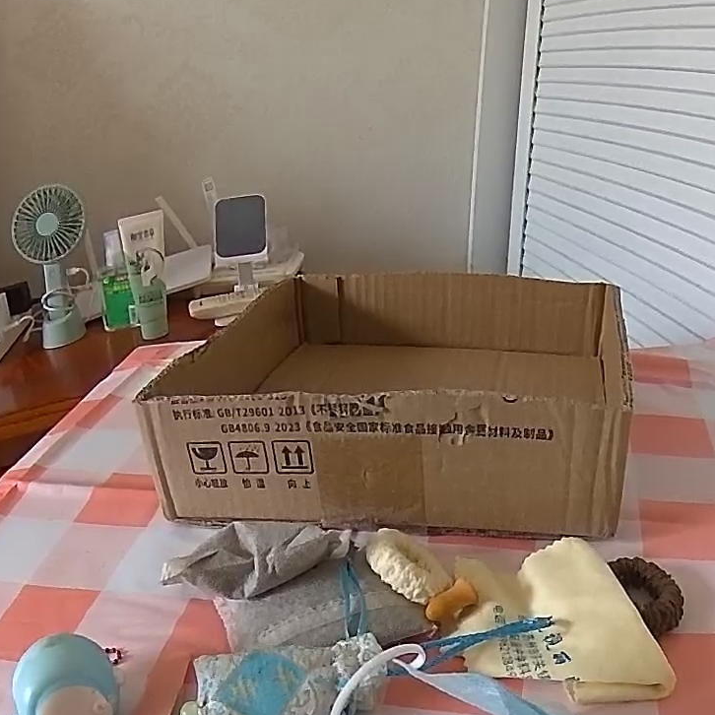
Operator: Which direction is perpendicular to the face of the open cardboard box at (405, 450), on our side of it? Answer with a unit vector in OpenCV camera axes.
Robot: [-0.24, 0.37, -0.90]
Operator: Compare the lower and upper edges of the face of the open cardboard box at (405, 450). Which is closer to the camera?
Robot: upper
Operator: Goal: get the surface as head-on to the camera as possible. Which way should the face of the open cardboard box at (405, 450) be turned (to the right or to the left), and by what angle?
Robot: turn it right by 12°
